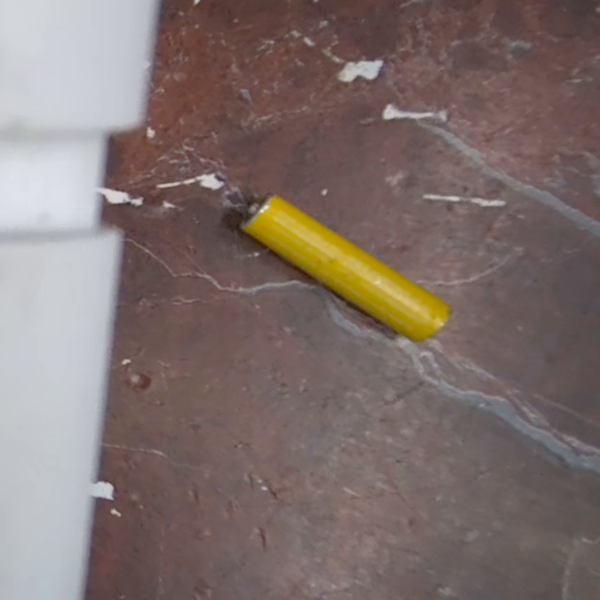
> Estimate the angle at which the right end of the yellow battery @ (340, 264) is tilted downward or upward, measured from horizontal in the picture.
downward by 34°
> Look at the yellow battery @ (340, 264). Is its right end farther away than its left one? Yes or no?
yes
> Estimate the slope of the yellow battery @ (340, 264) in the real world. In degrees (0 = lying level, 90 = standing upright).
1°
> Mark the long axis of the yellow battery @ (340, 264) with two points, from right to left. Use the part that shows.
(438, 330) and (255, 207)
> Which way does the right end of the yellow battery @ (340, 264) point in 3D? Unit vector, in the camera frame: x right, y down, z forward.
(0.75, 0.62, 0.24)
